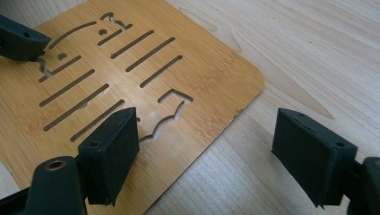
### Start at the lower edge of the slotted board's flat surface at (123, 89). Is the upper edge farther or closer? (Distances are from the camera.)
farther

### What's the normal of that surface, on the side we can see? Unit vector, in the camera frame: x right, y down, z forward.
x=0.04, y=-0.41, z=-0.91

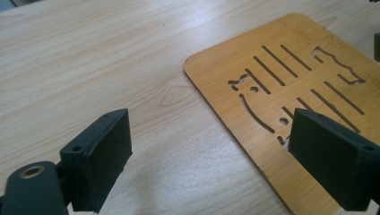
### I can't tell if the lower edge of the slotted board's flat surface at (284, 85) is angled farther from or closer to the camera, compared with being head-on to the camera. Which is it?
closer

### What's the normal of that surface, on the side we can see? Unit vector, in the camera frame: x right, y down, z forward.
x=-0.01, y=-0.51, z=-0.86

